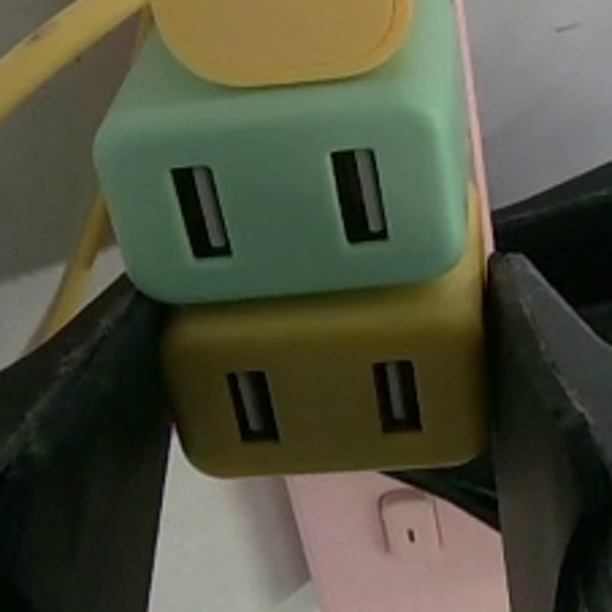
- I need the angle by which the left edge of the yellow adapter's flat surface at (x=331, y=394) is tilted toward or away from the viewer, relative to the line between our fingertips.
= 0 deg
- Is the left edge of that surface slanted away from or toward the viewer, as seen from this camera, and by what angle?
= away by 3 deg
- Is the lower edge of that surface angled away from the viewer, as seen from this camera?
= yes
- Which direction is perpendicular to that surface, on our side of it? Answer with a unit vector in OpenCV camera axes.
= (-0.06, 0.58, -0.82)
